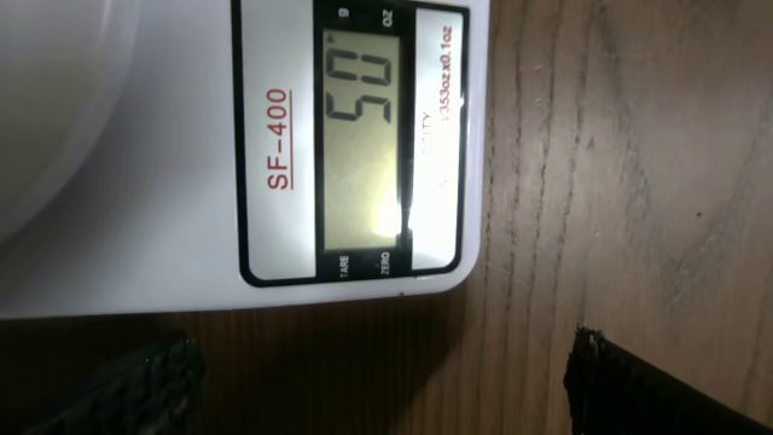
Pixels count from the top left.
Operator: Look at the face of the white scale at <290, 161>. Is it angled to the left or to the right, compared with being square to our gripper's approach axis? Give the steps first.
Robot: Normal (right, down, forward): [0.27, 0.12, -0.96]
Fingers: [0.01, -0.44, 0.90]
Result: To the right
